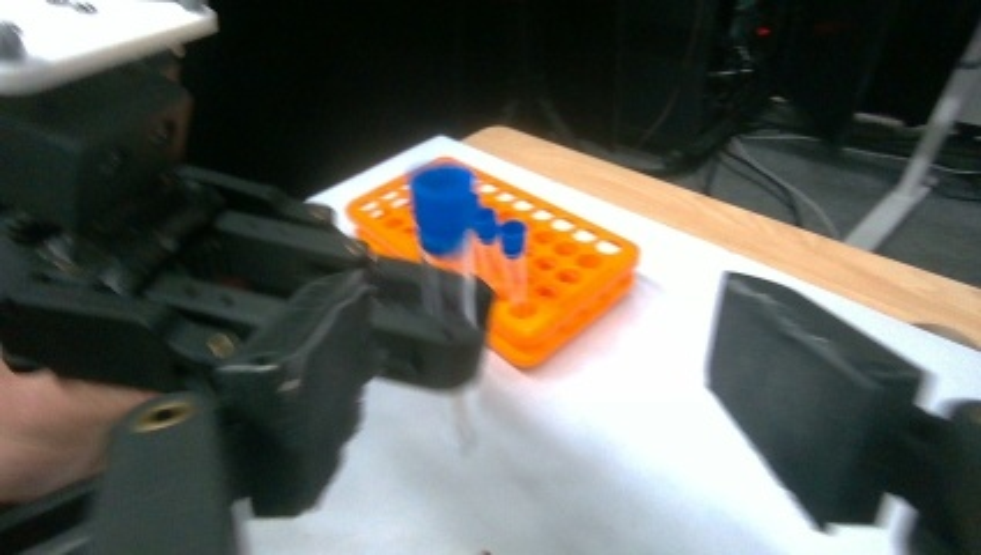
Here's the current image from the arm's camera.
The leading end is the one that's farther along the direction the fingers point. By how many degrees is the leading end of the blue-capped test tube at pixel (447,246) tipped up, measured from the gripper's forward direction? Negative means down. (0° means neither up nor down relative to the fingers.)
-74
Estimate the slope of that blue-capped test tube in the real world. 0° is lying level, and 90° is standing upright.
81°.
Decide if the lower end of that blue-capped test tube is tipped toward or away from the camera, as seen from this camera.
Away.
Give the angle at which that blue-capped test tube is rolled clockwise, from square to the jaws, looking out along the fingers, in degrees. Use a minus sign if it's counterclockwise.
0
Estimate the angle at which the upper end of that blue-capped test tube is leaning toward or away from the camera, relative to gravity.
6° away.
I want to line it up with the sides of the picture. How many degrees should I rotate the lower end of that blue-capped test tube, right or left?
Turn it 3° left.
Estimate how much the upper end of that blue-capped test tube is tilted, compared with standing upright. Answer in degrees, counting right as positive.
8
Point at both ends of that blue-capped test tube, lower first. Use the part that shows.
(451,326) and (443,165)
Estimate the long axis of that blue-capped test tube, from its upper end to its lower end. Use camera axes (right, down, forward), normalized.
x=0.00, y=0.83, z=0.55
